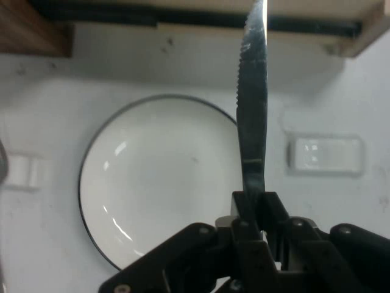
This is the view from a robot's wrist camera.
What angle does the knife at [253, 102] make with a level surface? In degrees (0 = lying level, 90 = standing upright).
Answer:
14 degrees
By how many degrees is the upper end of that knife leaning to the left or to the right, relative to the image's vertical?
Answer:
1 degree right
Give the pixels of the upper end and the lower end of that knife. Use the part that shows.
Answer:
[255, 0] and [251, 197]
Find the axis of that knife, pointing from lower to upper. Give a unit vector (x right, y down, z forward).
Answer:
x=0.00, y=-0.99, z=-0.14
